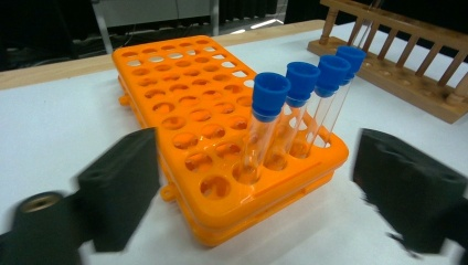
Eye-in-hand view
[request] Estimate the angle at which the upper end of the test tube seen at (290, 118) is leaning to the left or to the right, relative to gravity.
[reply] Right by 2°.
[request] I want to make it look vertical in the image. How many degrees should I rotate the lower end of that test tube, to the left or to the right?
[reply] Turn it right by 19°.
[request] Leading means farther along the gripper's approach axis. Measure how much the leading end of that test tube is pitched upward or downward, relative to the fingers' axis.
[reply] Down by 61°.
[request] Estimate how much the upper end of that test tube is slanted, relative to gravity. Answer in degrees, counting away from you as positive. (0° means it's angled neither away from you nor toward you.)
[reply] -4
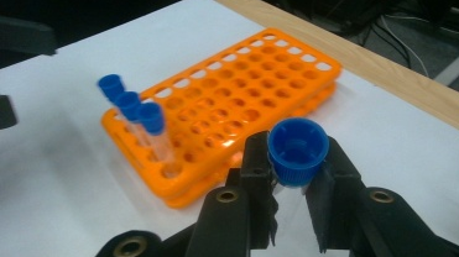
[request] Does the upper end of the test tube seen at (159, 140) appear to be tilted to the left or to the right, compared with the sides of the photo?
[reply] Left.
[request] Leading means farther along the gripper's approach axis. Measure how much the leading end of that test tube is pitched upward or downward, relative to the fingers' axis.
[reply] Down by 54°.
